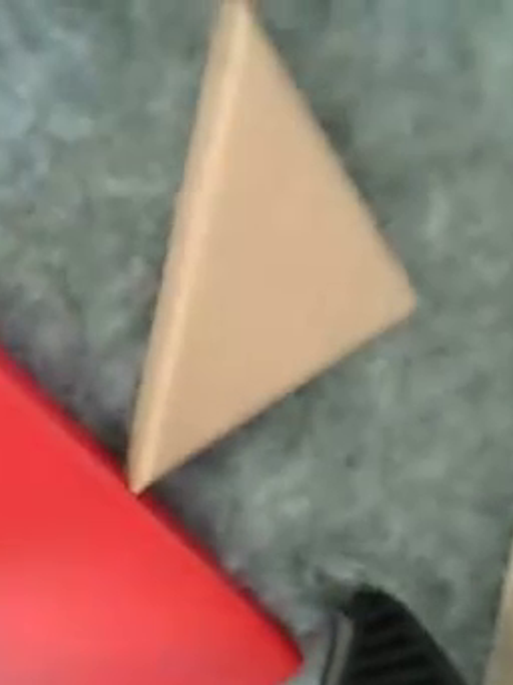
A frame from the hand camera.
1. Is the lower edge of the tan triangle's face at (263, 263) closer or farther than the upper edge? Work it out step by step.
Normal (right, down, forward): x=0.28, y=0.37, z=-0.89
Result: Farther.
